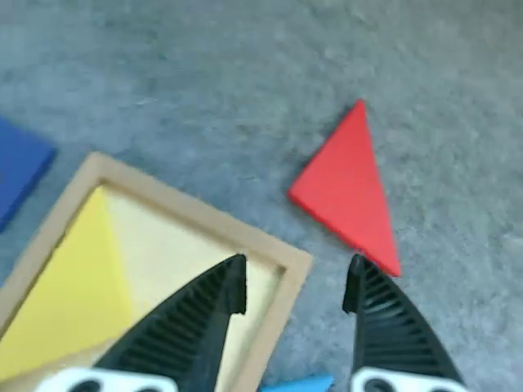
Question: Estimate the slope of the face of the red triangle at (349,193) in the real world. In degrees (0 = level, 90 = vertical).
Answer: 2 degrees

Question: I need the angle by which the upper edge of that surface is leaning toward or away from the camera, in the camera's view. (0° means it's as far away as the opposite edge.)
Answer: Away from the camera by 16 degrees

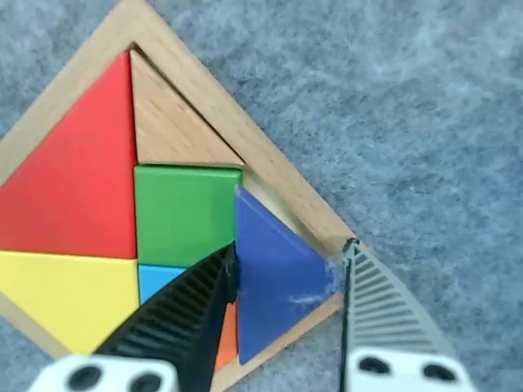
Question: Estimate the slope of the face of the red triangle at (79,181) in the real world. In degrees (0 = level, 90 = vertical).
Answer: 3 degrees

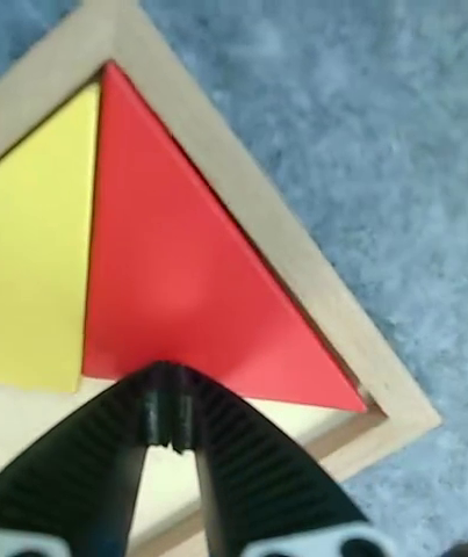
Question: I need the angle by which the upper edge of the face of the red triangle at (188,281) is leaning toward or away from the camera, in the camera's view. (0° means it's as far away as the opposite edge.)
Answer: Toward the camera by 24 degrees

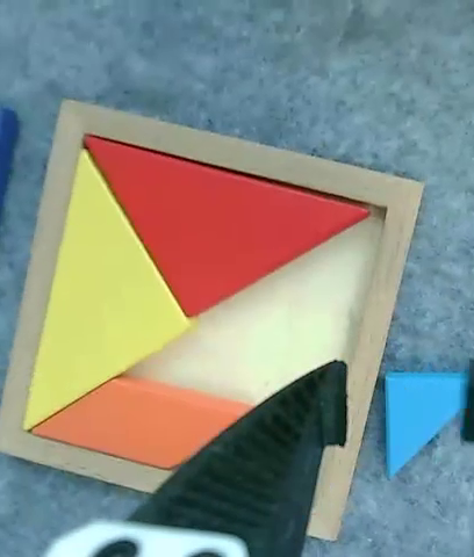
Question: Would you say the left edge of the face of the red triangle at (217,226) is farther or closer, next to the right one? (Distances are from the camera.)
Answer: Farther

